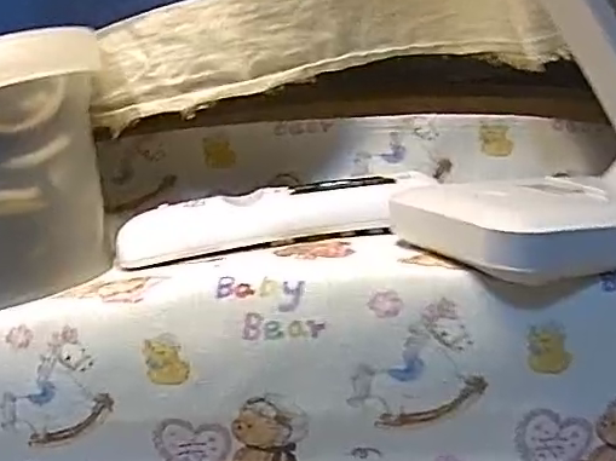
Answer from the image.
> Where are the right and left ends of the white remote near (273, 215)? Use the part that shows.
(438, 195) and (110, 248)
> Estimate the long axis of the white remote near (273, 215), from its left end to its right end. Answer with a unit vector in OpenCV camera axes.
[0.98, -0.17, 0.07]
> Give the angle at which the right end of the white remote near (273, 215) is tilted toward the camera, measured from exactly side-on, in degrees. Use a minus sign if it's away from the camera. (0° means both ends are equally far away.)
-2
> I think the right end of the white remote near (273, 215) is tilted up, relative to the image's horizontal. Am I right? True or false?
True.
